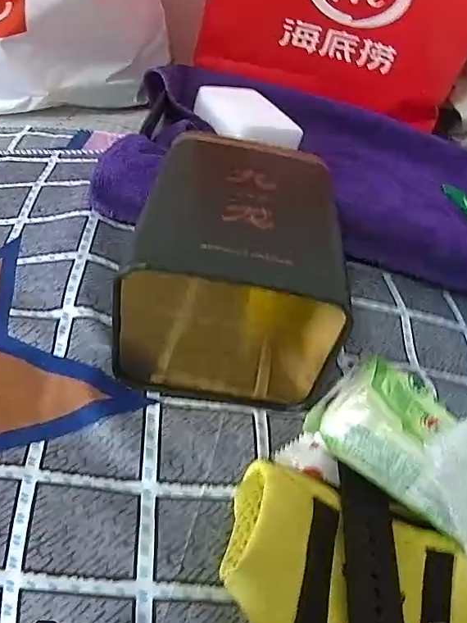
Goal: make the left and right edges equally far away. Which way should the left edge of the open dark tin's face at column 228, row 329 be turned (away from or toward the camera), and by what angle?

turn it toward the camera by 6 degrees

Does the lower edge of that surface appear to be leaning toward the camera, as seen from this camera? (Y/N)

N

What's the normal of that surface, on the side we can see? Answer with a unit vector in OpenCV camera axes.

(-0.06, 0.68, -0.73)

